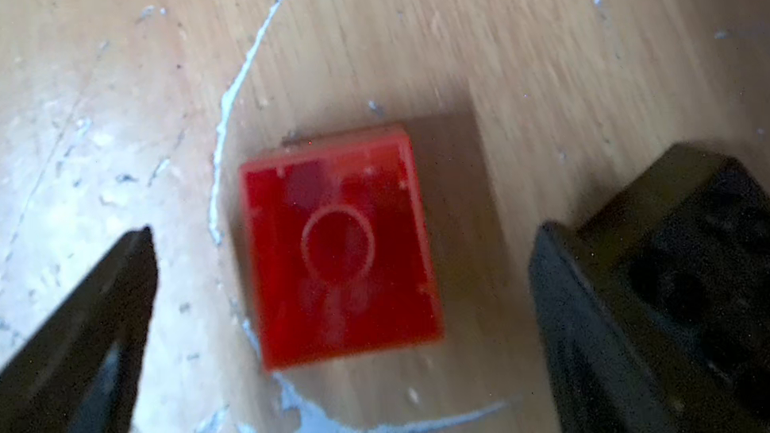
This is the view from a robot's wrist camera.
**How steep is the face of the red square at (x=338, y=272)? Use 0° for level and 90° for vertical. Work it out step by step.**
Normal (right, down, forward): (0.07, 0.20, -0.98)
Up: (0.03, 0.22, -0.97)
Result: 3 degrees

